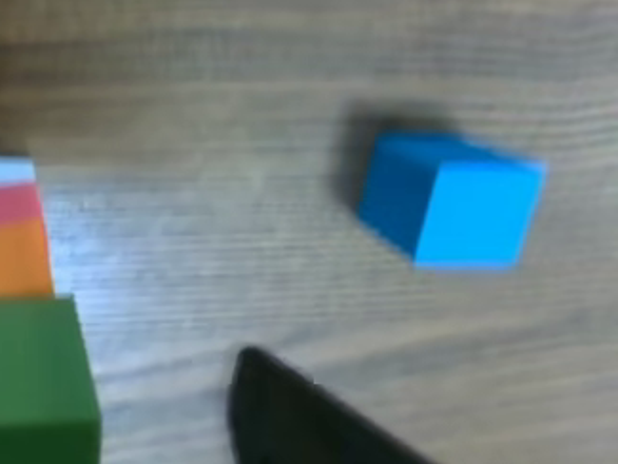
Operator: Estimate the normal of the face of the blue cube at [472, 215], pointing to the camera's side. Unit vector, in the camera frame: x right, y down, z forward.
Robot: (0.40, 0.40, -0.82)
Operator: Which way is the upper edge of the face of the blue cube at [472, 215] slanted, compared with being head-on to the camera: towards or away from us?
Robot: towards
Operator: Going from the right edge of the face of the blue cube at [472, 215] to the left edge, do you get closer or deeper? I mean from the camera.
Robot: closer
